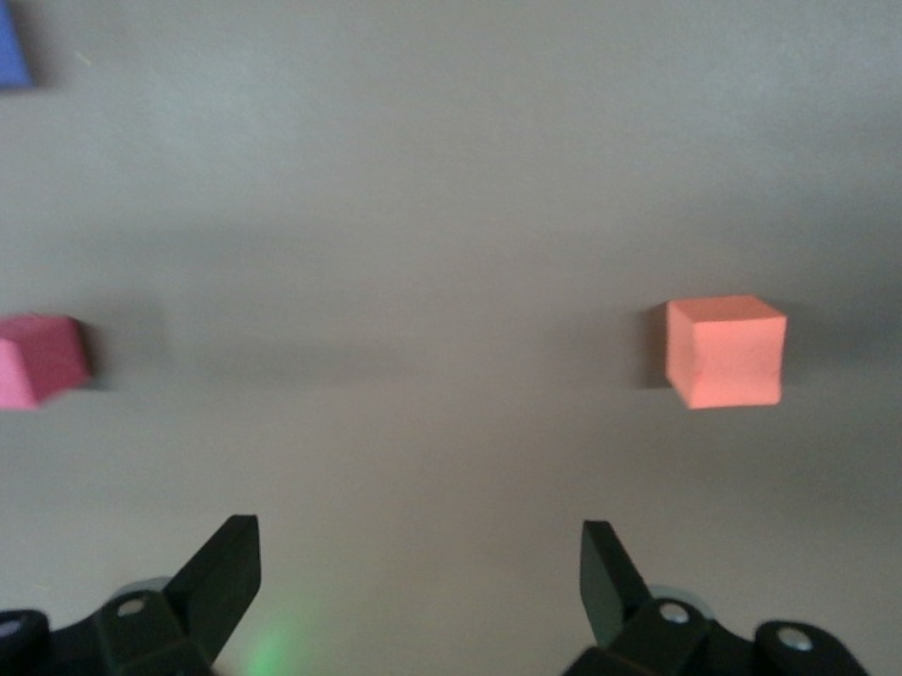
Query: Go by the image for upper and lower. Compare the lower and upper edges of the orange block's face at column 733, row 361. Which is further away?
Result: the lower edge
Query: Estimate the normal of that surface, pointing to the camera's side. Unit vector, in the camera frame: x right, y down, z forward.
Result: x=-0.10, y=0.30, z=-0.95
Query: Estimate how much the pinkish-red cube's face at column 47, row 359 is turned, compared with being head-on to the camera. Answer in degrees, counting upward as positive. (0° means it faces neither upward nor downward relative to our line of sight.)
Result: -3
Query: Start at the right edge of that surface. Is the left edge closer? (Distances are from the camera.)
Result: yes
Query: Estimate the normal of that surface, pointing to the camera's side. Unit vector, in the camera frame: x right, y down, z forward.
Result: x=0.99, y=0.03, z=-0.14
